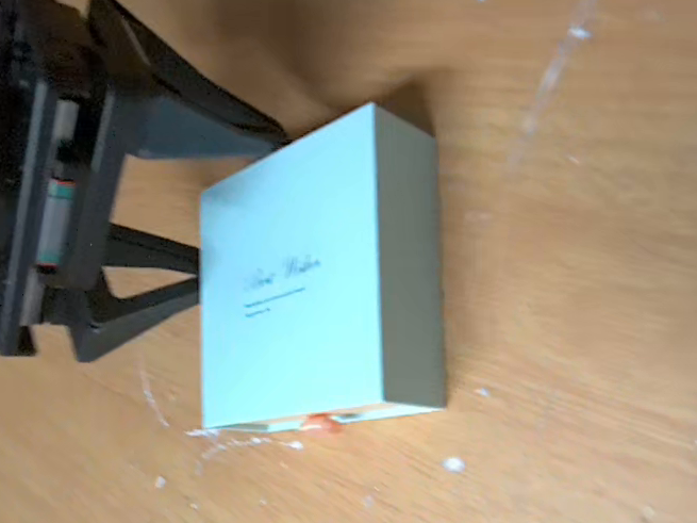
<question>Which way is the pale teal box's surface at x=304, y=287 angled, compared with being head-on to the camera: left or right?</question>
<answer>Left</answer>
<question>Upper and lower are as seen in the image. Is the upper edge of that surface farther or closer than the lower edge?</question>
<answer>Farther</answer>
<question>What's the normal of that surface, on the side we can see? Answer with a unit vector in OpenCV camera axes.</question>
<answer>(-0.62, -0.21, -0.76)</answer>
